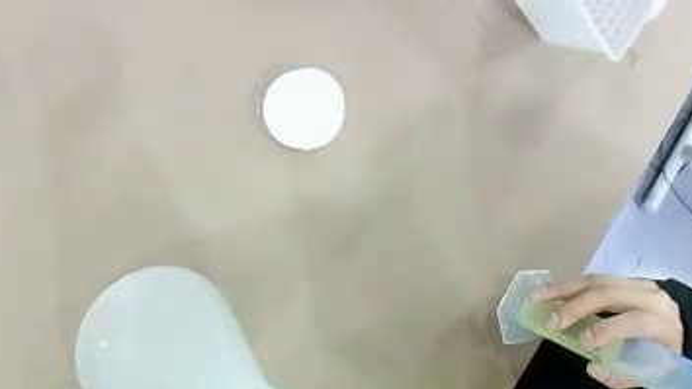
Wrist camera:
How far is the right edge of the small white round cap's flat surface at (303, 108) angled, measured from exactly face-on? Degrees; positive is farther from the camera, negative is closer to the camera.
26
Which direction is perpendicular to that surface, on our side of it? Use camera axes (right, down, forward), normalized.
(0.49, 0.18, -0.85)
